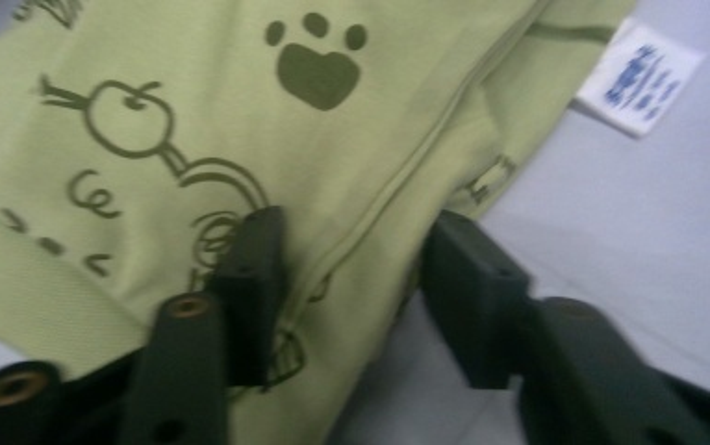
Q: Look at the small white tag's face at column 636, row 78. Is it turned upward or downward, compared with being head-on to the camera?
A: Up
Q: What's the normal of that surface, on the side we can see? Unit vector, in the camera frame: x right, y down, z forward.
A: [-0.08, -0.11, -0.99]
